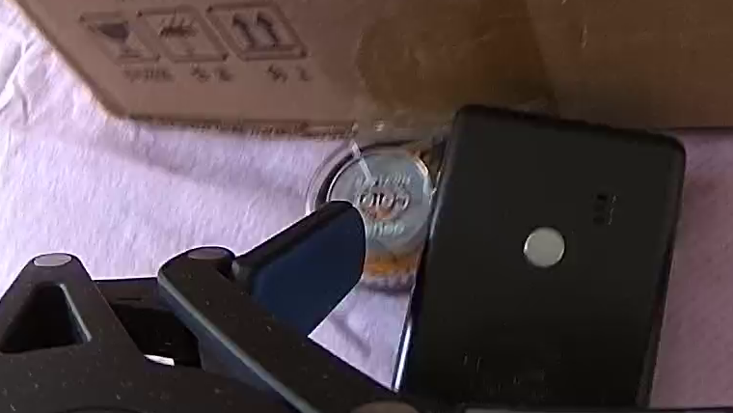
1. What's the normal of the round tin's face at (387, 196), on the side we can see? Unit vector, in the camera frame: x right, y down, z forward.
[-0.37, -0.45, -0.81]
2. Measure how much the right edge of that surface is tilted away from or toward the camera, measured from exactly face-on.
23° toward the camera
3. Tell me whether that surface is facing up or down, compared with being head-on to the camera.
up
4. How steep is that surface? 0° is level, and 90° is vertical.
1°
